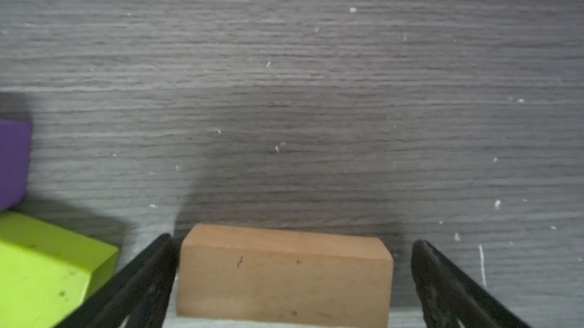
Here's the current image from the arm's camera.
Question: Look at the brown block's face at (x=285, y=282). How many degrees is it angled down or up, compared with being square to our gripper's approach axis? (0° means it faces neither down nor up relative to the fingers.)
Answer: 25 deg up.

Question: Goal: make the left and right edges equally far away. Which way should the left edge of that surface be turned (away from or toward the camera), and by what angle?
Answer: 0 deg.

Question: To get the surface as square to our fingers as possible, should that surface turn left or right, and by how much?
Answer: Turn it 1 deg left.

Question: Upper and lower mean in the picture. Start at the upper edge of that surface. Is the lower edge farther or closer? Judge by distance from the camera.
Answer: Farther.

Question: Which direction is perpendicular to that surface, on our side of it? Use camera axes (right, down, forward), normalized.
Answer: (0.01, 0.22, -0.98)

